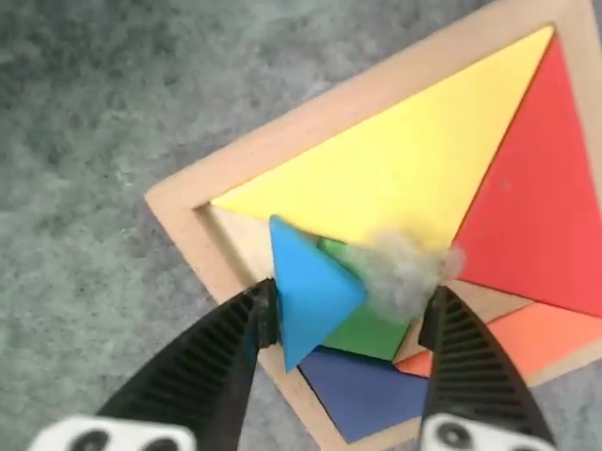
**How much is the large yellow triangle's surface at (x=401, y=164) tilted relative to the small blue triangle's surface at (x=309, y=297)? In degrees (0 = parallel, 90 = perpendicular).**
5 degrees

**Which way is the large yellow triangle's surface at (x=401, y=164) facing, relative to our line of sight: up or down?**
down

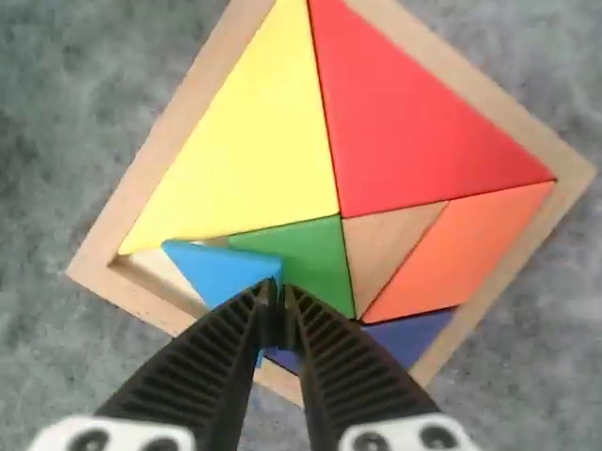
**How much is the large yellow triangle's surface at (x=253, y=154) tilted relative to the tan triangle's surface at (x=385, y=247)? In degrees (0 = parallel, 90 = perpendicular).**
3 degrees

